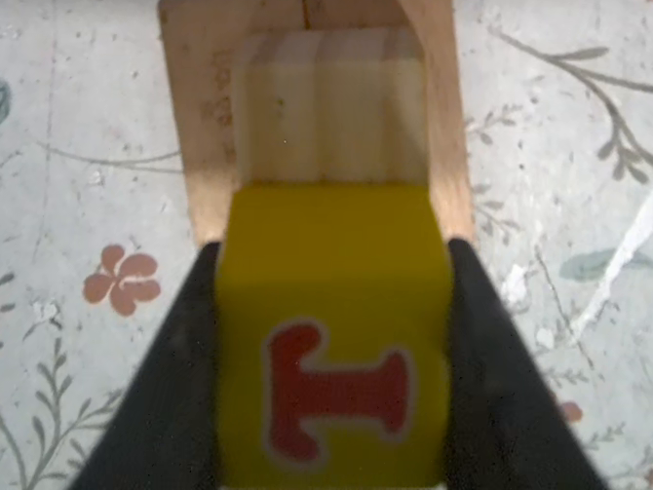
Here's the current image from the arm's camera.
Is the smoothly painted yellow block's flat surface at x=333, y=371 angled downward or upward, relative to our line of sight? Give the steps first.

Normal (right, down, forward): (-0.01, 0.50, -0.87)
Result: Downward.

